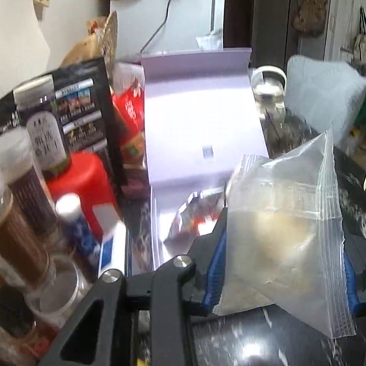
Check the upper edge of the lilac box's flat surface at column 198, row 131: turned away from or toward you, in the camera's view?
Away from me.
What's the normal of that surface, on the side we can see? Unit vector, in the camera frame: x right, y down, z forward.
(-0.06, -0.23, -0.97)
